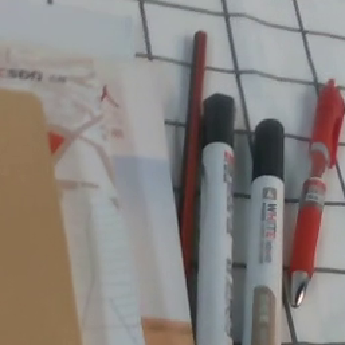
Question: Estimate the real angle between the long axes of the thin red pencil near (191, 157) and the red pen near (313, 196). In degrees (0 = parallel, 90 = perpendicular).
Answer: 10 degrees

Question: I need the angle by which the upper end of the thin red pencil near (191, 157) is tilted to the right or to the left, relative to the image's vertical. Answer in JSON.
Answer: {"direction": "right", "degrees": 4}

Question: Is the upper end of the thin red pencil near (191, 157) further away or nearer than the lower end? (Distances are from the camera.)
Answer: further away

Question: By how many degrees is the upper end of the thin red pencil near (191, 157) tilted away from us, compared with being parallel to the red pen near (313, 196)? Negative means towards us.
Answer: -1

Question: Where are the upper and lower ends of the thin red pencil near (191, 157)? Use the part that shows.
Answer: (200, 31) and (183, 275)

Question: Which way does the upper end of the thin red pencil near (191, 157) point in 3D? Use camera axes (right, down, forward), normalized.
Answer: [0.07, -0.75, 0.66]

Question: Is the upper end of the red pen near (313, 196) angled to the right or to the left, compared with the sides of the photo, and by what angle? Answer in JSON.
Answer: {"direction": "right", "degrees": 11}

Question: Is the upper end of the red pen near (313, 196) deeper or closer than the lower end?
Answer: deeper

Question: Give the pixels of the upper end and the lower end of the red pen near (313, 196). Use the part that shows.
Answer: (335, 80) and (293, 306)

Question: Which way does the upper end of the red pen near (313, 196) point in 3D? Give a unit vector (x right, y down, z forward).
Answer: [0.23, -0.70, 0.67]

